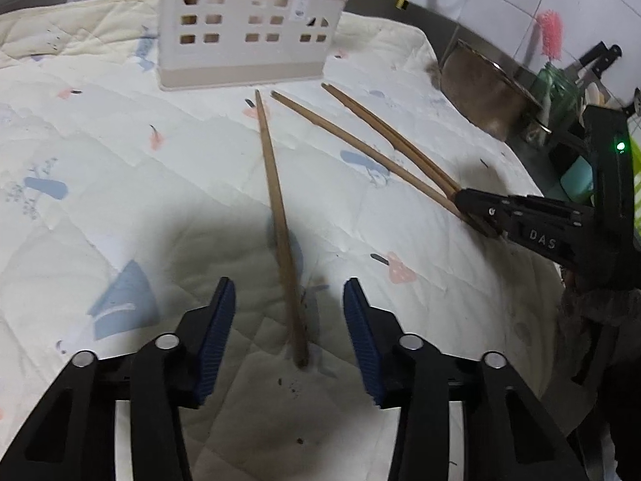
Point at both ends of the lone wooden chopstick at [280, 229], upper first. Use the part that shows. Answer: [258, 89] and [304, 368]
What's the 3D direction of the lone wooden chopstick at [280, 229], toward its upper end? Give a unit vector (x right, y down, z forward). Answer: (-0.21, -0.85, 0.48)
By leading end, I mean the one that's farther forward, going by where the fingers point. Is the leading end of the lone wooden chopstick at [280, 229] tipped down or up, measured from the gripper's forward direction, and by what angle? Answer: 39° up
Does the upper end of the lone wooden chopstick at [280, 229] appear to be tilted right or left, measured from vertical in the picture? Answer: left
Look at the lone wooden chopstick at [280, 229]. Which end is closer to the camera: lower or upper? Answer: the lower end
